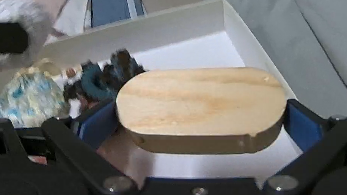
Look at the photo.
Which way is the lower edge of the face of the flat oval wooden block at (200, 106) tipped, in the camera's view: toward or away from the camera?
Toward
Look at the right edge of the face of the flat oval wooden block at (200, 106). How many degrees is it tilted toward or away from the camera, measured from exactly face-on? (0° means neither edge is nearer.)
Toward by 7 degrees
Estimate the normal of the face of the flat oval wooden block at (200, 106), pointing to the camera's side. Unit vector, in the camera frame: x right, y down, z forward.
[-0.16, -0.64, -0.76]
